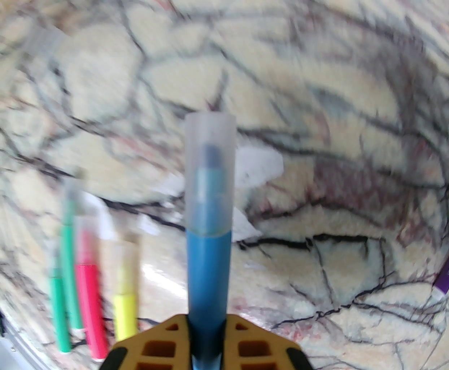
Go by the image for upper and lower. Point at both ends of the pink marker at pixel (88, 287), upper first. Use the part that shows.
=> (87, 212) and (99, 360)
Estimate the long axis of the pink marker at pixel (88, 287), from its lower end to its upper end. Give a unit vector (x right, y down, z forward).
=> x=0.06, y=-1.00, z=0.05
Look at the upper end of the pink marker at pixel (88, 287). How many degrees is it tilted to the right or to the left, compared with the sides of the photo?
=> 5 deg left.
